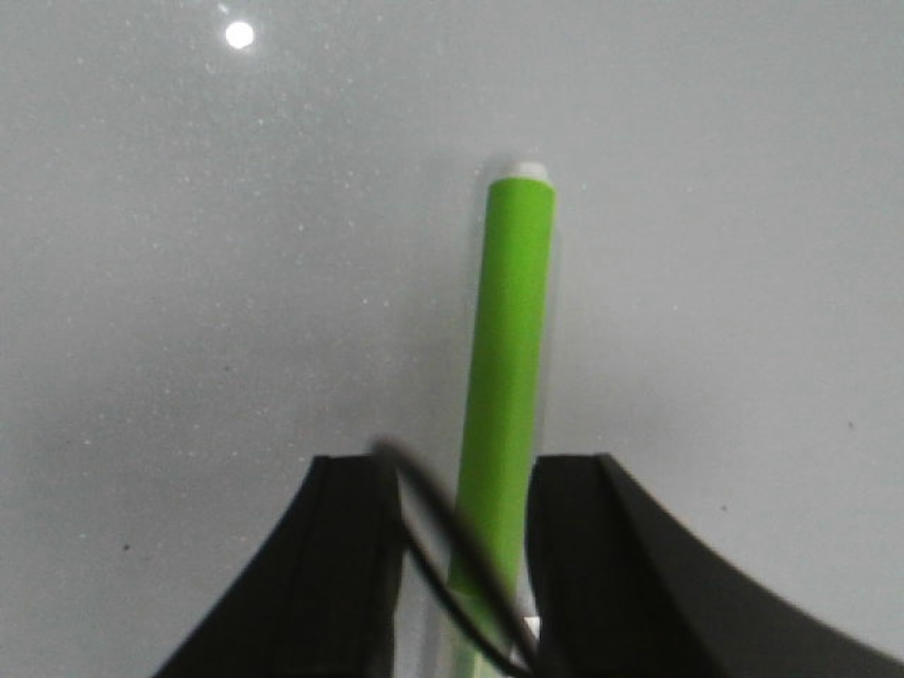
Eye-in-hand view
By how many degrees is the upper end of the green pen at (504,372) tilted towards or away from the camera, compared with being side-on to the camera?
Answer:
3° away
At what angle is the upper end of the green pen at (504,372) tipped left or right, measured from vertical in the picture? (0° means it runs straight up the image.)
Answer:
4° right
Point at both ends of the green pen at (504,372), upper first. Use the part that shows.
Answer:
(520,162) and (488,591)
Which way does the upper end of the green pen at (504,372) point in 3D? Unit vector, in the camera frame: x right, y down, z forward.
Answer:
(0.08, -0.99, 0.09)
